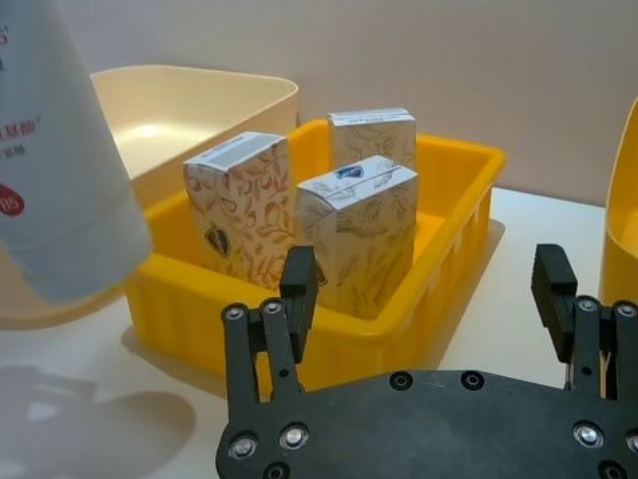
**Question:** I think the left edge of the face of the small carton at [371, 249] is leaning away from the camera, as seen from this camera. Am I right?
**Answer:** No.

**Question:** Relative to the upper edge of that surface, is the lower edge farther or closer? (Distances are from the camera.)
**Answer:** Farther.

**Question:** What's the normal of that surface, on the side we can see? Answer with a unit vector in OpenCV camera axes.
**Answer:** x=0.62, y=0.42, z=-0.66

